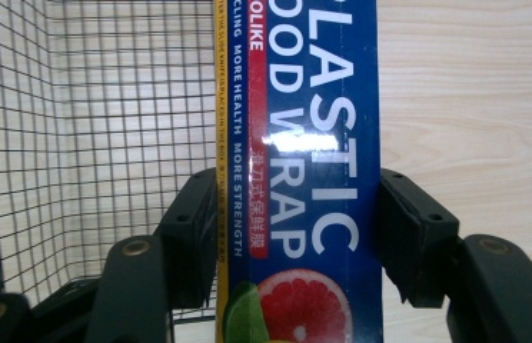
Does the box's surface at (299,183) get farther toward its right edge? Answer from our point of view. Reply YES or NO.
YES
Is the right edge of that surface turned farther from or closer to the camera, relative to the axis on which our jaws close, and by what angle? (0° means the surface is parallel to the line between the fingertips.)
farther from the camera by 11°
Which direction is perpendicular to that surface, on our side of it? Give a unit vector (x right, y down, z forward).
(0.18, -0.08, -0.98)
